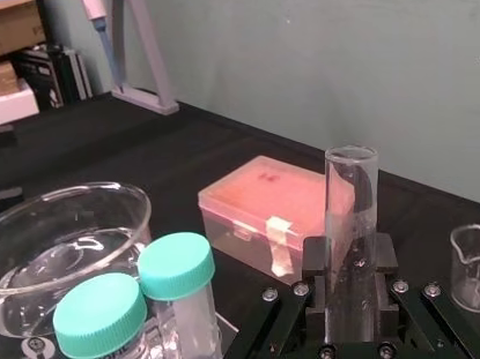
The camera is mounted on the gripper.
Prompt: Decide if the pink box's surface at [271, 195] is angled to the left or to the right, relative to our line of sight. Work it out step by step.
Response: Normal (right, down, forward): x=-0.12, y=-0.85, z=-0.50
Result: Left.

